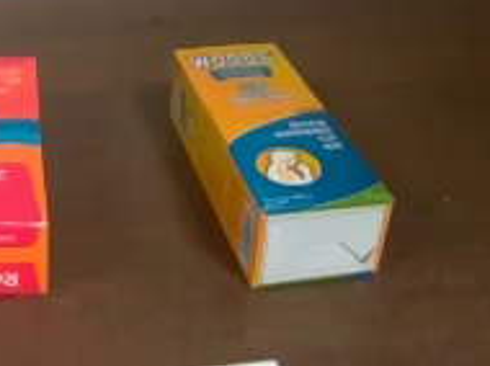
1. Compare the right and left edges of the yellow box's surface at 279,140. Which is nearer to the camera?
Left
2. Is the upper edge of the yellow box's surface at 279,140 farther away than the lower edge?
Yes
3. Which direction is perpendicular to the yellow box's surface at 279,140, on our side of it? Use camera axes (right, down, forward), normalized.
(0.09, -0.80, -0.60)
